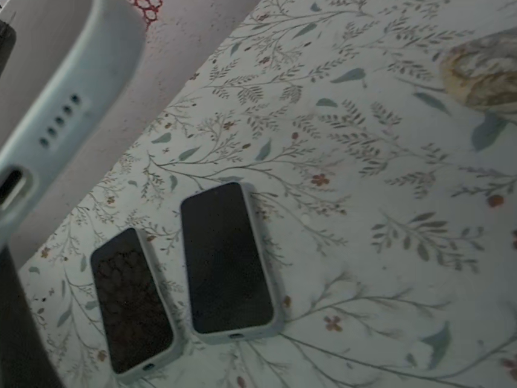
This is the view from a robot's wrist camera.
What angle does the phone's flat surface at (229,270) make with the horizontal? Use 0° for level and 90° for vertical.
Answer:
1 degree
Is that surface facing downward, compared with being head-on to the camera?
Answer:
No
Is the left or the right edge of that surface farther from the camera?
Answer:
Left
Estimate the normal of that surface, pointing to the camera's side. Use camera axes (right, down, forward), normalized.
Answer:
x=-0.46, y=-0.60, z=-0.66
